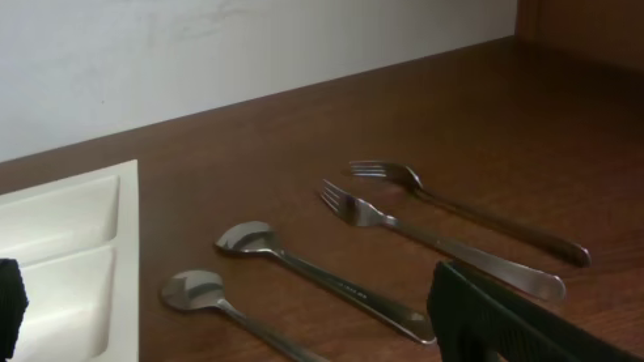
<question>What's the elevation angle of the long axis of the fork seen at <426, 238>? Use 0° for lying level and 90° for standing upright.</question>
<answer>0 degrees</answer>
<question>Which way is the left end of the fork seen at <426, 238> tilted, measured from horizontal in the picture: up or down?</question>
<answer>up</answer>
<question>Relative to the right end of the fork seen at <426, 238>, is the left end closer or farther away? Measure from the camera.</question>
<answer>farther away</answer>
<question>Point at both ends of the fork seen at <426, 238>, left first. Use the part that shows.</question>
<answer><319, 196> and <565, 293></answer>
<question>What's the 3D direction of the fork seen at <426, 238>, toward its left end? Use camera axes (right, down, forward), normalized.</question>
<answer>(-0.81, -0.29, 0.51)</answer>
